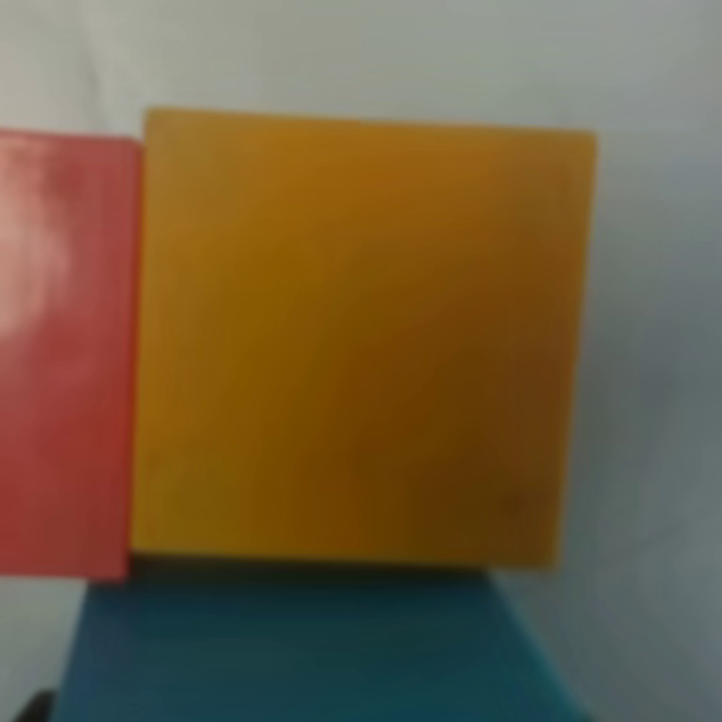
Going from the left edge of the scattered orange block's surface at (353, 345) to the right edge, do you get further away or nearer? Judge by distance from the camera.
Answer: Further away.
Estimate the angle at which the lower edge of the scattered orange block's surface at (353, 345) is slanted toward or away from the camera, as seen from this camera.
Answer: Away by 5°.
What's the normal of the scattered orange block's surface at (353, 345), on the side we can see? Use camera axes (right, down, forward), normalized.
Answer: (0.17, 0.11, -0.98)
